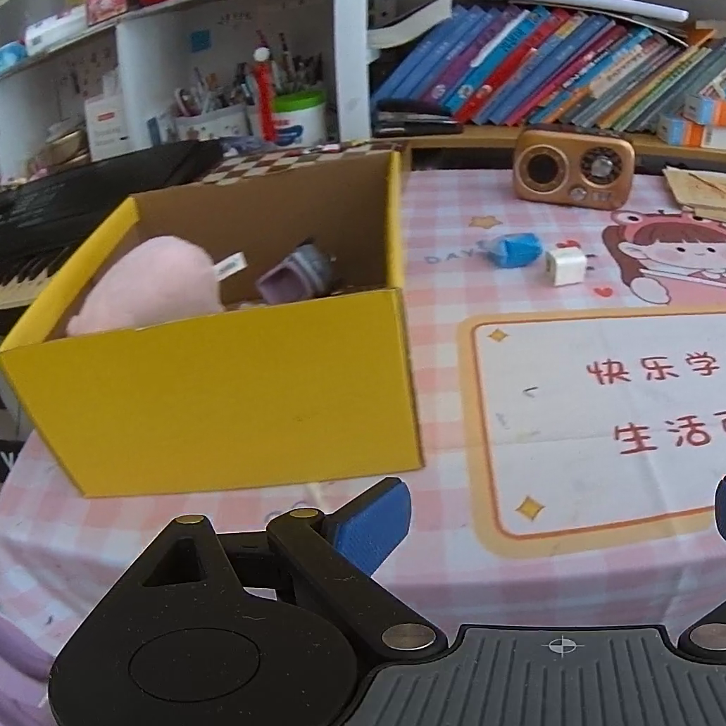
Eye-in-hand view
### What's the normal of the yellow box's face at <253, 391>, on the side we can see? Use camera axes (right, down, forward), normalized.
x=-0.01, y=0.64, z=-0.77

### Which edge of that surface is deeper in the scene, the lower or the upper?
the lower edge

